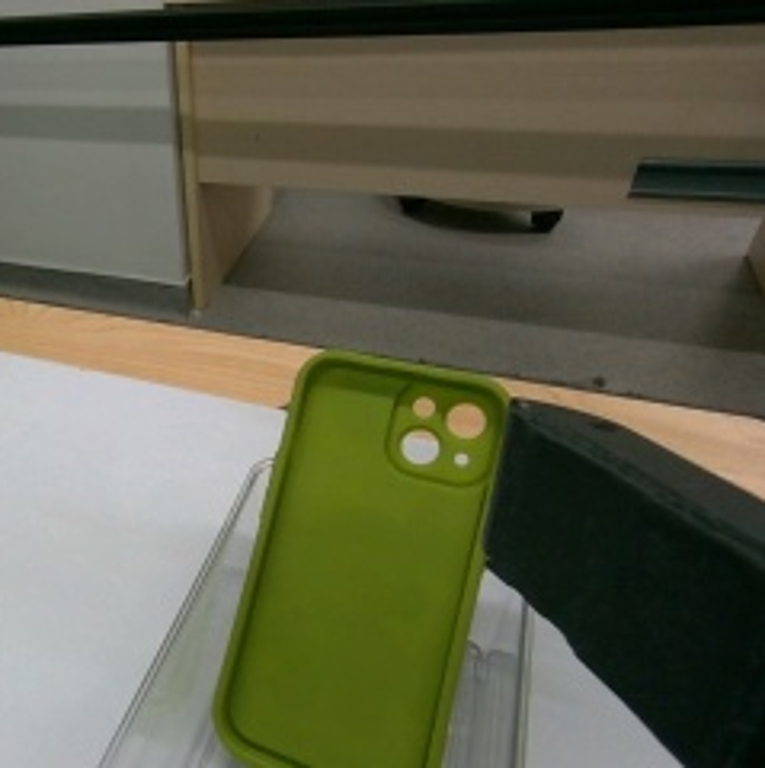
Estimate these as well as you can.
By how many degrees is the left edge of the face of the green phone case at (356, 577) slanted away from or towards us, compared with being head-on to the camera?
2 degrees away from us
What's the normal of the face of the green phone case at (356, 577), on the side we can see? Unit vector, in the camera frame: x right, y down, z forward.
x=-0.01, y=-0.23, z=-0.97
